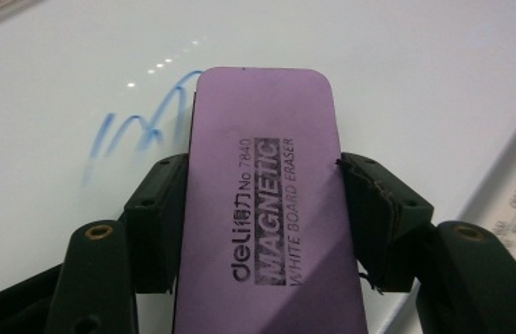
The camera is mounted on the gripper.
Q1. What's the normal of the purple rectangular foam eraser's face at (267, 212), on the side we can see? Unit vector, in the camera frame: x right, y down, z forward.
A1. (0.09, -0.42, -0.90)

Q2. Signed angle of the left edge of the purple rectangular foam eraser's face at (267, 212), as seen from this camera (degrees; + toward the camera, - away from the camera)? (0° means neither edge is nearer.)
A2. 7

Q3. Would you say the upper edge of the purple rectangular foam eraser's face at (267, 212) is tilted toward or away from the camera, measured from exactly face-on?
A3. Away.

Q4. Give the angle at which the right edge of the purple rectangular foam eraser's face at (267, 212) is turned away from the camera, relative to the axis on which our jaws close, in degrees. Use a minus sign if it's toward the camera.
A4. 1

